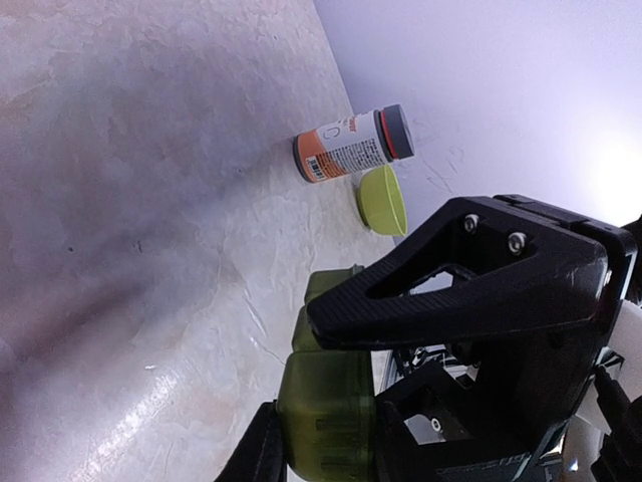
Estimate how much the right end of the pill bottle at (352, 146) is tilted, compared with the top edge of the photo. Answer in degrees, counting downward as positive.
-18
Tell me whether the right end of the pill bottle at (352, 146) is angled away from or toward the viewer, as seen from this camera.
Toward the viewer.
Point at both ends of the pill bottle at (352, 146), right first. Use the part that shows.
(409, 129) and (296, 164)
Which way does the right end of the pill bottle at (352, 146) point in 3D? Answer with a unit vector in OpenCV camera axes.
[0.90, -0.22, -0.37]
